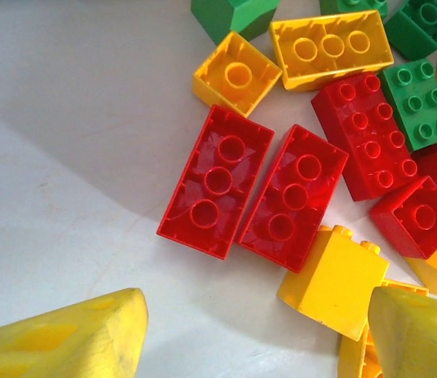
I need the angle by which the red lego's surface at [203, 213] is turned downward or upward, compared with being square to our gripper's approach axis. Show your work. Normal (right, down, forward): x=0.10, y=-0.18, z=-0.98
Fingers: x=0.11, y=-0.43, z=0.89
Result: up by 36 degrees
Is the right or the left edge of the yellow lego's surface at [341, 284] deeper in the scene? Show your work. Normal (right, down, forward): x=0.10, y=-0.11, z=-0.99
Result: right
